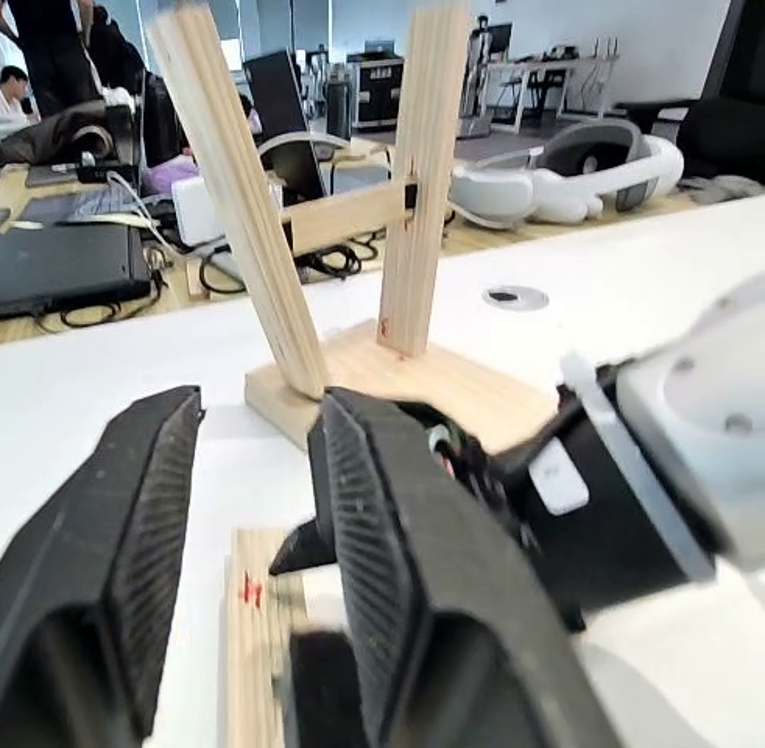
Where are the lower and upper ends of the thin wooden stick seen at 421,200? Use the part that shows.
403,354 and 443,5
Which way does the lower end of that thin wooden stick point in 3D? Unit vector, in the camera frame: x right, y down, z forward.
[-0.09, 0.95, 0.30]
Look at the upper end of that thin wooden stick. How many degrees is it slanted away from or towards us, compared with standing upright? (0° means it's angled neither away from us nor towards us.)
14 degrees away
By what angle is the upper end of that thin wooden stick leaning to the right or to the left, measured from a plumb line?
1 degree right
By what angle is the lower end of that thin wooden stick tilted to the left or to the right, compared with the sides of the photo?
6 degrees left
